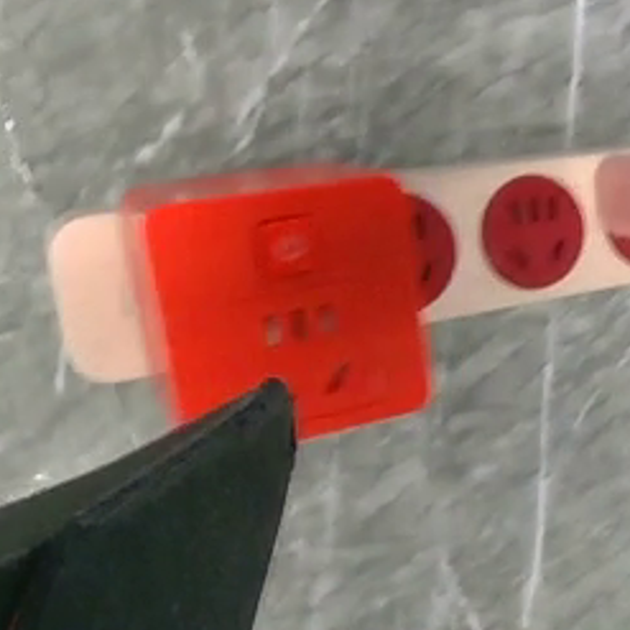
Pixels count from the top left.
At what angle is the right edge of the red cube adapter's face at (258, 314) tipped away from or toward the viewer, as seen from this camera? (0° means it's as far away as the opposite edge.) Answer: 12 degrees away from the viewer
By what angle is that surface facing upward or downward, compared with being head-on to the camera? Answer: 9 degrees downward
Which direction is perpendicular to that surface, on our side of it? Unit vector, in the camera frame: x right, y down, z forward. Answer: x=0.26, y=0.14, z=-0.95
